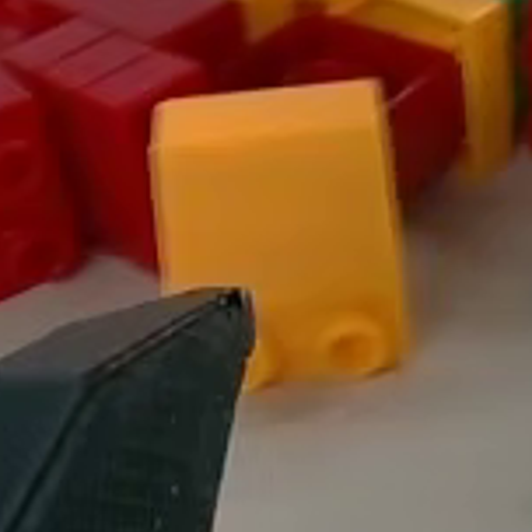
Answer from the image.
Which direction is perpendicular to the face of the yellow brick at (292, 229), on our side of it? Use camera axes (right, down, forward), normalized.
x=0.00, y=0.40, z=-0.92
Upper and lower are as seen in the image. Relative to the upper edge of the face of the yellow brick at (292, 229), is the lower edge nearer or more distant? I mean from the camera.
More distant
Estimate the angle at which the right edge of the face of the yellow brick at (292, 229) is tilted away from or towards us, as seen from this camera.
1 degree away from us
